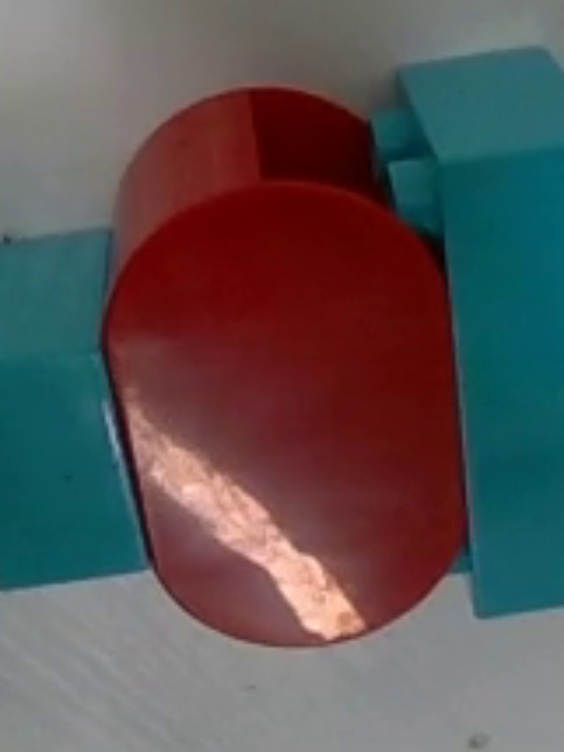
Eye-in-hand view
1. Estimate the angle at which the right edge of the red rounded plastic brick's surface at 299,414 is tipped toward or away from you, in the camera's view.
4° away
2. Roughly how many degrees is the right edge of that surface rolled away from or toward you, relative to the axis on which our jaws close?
5° away
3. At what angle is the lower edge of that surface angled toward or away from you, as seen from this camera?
31° away
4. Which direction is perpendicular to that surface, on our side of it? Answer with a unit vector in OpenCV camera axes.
(0.05, 0.50, -0.87)
